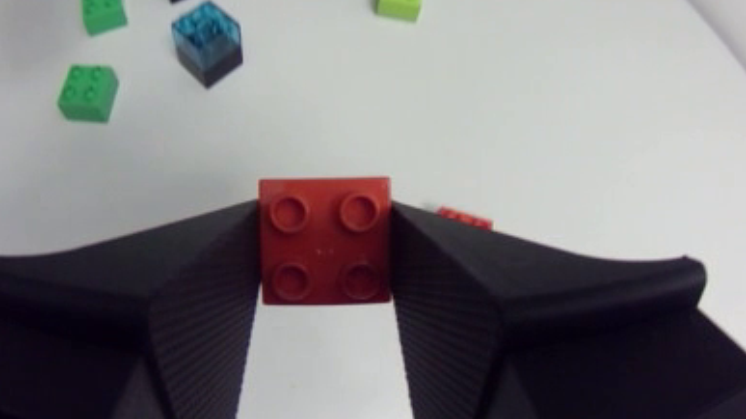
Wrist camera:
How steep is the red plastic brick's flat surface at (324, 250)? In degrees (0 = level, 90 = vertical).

27 degrees.

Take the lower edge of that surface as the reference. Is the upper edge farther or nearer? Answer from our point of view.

Nearer.

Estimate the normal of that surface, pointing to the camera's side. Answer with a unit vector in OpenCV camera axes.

x=0.03, y=0.09, z=-1.00

